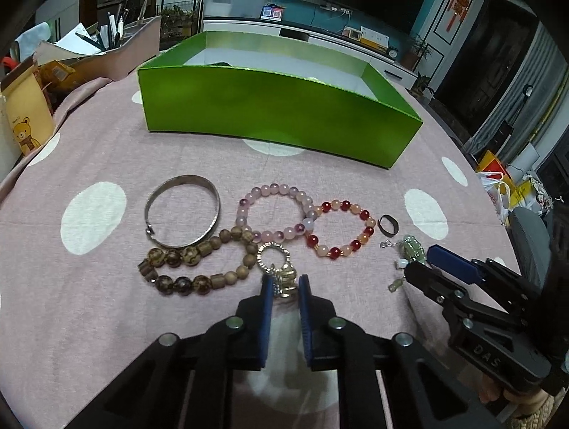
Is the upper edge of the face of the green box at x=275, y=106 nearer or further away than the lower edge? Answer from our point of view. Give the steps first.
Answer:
Normal (right, down, forward): x=-0.02, y=0.84, z=-0.55
Result: nearer
